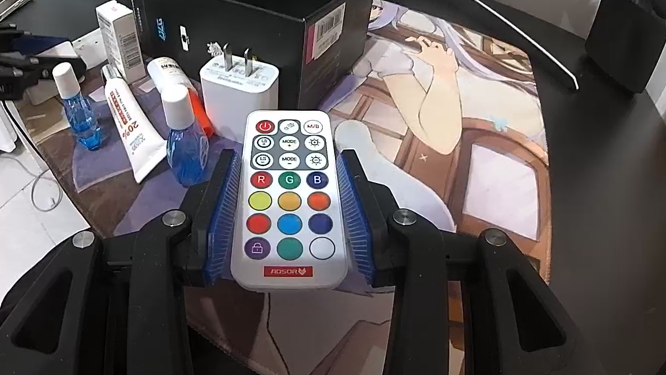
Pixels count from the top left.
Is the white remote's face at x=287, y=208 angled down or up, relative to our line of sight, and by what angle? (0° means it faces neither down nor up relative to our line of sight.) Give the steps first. Normal (right, down, forward): x=0.12, y=-0.52, z=-0.85
Result: 27 deg up
